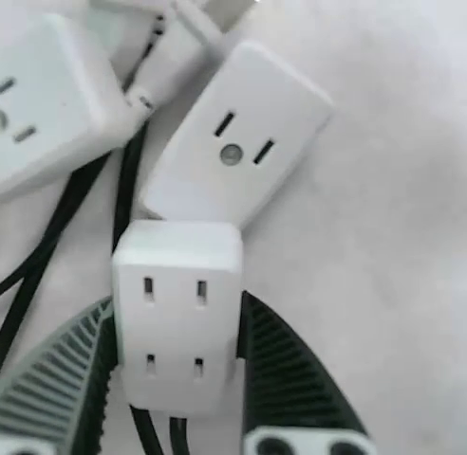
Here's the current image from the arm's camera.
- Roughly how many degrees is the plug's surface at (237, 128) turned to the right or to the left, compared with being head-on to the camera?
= to the right by 5 degrees
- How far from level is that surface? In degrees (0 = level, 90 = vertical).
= 4 degrees
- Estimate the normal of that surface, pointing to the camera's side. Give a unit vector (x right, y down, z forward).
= x=0.08, y=0.34, z=-0.94
